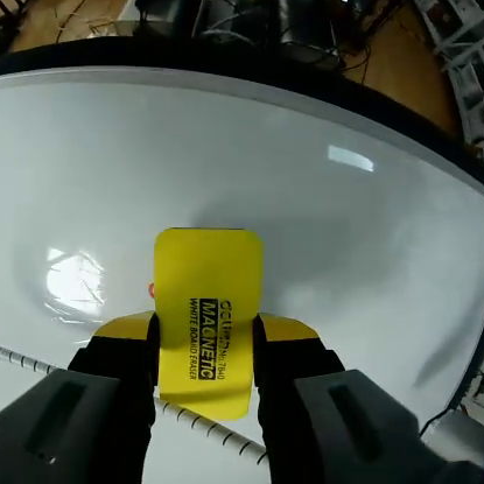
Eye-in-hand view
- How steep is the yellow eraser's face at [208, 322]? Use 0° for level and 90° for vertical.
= 5 degrees.
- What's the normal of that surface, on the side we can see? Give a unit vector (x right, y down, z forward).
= [0.11, 0.01, -0.99]
